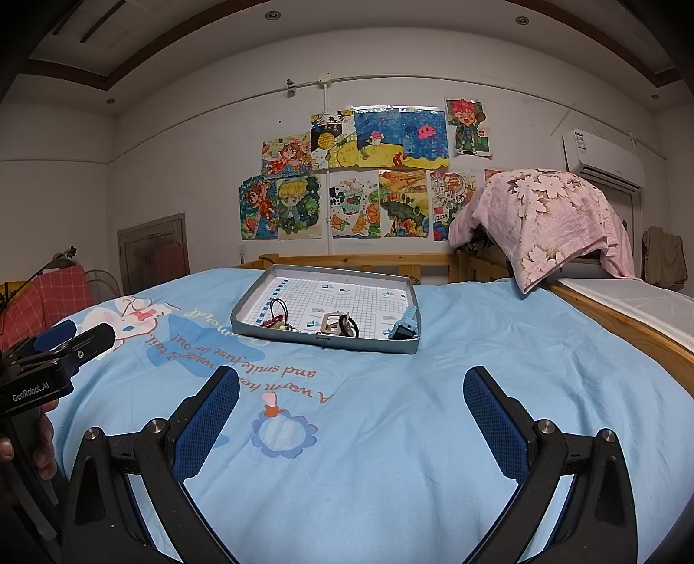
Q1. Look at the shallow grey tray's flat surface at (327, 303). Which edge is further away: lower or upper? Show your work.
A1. Normal (right, down, forward): [0.05, -0.88, -0.47]
Result: upper

